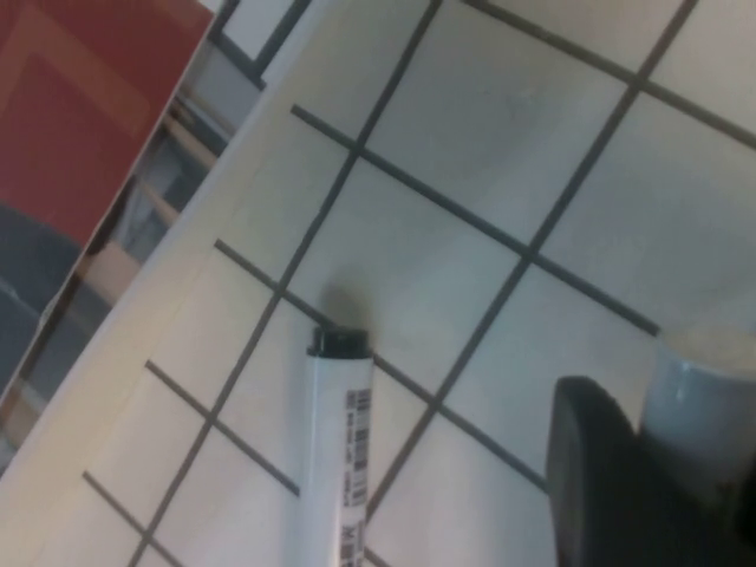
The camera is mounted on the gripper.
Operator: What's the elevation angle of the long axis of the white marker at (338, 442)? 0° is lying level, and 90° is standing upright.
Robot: 3°
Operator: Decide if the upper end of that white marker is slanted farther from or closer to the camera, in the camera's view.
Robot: closer
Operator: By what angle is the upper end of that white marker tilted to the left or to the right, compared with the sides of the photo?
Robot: 2° right
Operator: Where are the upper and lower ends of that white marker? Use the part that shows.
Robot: (343, 328) and (333, 566)
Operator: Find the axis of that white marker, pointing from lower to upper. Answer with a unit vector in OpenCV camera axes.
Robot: x=0.04, y=-1.00, z=-0.08
